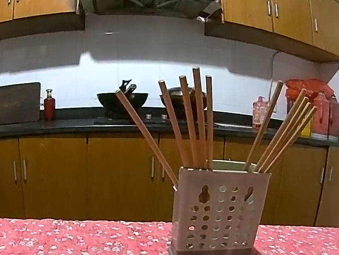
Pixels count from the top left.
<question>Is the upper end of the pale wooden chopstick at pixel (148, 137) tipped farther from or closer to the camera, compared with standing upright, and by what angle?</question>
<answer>27° closer</answer>
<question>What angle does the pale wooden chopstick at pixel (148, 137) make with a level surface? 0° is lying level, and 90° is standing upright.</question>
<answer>51°</answer>
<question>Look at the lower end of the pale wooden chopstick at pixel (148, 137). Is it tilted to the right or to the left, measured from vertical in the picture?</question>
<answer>right</answer>
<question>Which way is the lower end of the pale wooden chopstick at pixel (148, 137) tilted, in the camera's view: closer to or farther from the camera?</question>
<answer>farther</answer>
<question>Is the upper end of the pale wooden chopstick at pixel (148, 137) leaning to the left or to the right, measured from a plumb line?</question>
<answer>left</answer>
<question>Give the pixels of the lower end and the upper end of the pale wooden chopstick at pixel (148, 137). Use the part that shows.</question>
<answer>(178, 186) and (117, 90)</answer>
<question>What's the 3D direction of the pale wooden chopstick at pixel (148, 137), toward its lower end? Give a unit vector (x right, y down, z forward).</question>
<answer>[0.42, 0.77, 0.47]</answer>
